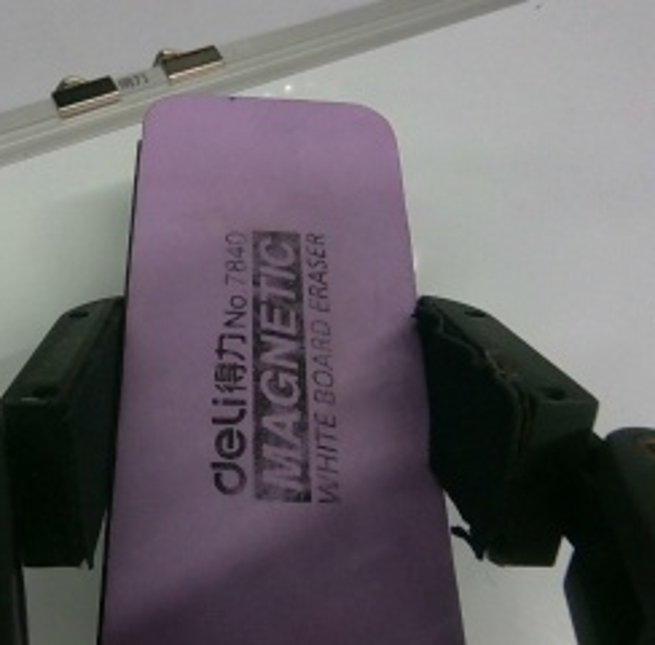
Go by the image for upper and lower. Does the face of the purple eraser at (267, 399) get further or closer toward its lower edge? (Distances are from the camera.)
closer
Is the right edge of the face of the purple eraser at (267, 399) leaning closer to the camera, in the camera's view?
no
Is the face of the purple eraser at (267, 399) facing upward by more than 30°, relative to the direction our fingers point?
yes
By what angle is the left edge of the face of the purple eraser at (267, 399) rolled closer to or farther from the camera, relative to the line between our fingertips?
closer by 4°
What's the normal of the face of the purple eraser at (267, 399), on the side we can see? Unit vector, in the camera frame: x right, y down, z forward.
[0.24, -0.38, -0.89]
